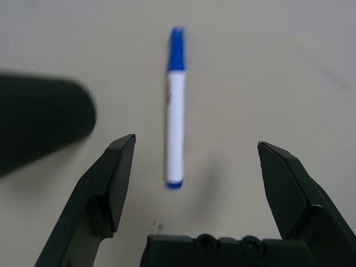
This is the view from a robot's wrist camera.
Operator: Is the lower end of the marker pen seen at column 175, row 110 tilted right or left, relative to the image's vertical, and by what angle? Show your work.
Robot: Ends: lower column 172, row 189; upper column 178, row 26
Result: 2° left.
